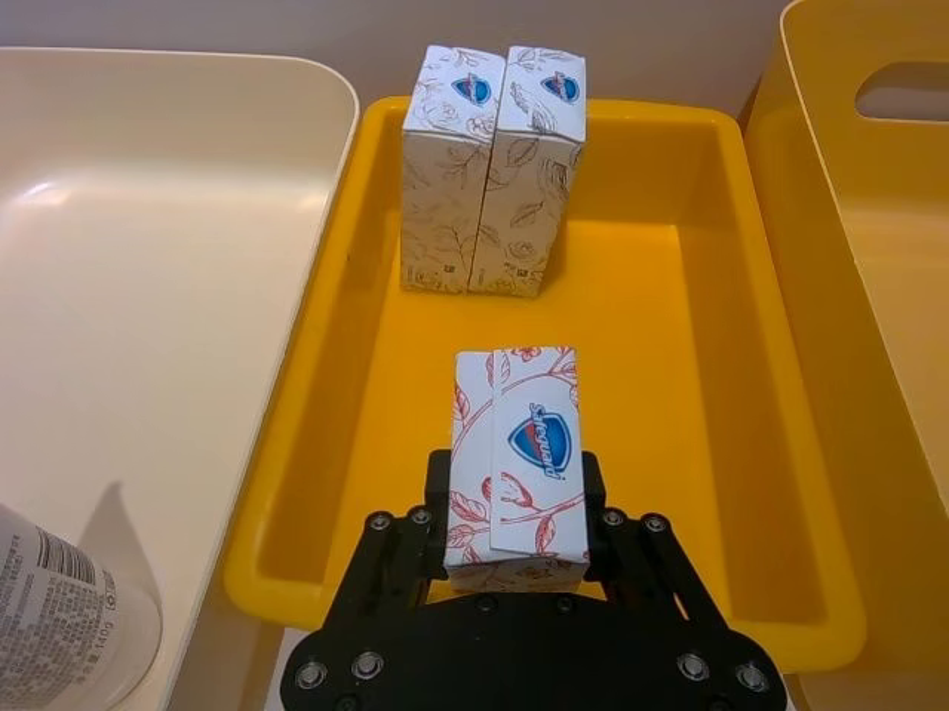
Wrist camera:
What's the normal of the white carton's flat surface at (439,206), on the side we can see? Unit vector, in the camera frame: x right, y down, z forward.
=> x=-0.08, y=0.84, z=-0.53
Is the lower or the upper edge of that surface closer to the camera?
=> the upper edge
